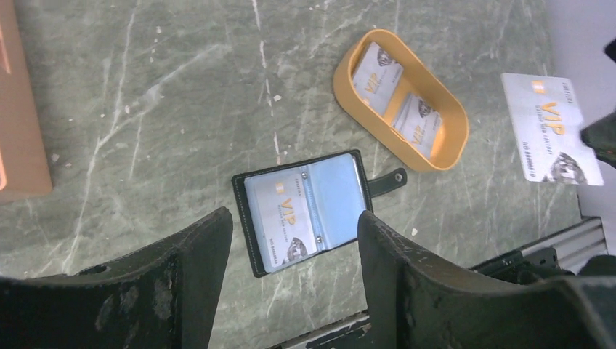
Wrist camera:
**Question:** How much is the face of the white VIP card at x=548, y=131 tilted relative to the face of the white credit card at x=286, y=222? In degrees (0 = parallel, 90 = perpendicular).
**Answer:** 30°

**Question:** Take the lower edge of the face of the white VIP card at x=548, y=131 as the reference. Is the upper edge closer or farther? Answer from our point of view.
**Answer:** farther

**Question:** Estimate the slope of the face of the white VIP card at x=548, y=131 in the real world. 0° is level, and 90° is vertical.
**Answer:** 27°

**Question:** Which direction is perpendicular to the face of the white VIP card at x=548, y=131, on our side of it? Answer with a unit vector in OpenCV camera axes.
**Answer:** (0.06, -0.36, -0.93)

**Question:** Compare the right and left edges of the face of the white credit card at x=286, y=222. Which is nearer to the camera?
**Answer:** the left edge

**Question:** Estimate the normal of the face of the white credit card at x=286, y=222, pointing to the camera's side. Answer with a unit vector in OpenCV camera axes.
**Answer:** (0.51, -0.11, -0.85)

